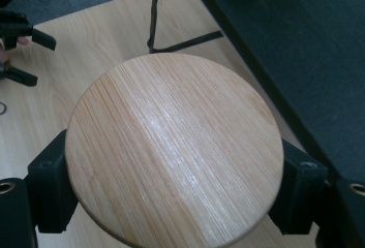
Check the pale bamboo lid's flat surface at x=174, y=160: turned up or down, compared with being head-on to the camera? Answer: Up.
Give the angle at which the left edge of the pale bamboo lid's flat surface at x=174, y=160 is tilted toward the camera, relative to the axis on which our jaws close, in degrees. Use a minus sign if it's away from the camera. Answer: -1
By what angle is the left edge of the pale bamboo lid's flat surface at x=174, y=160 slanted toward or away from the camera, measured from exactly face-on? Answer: 6 degrees toward the camera.
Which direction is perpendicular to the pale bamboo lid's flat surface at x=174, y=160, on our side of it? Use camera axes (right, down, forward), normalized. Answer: (0.13, -0.46, -0.88)
